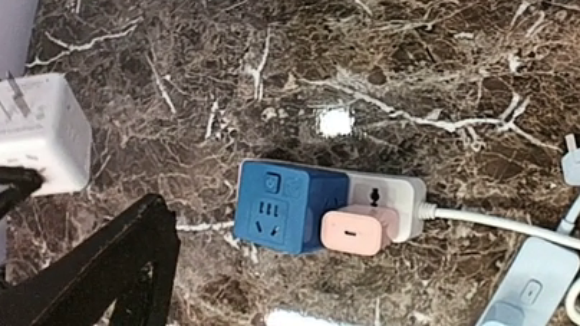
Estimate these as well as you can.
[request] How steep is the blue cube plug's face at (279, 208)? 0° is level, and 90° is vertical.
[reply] 3°
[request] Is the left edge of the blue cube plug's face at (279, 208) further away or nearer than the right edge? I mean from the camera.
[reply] further away
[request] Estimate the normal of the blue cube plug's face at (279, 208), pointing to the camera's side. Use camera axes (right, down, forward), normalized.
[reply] [-0.55, -0.05, -0.83]
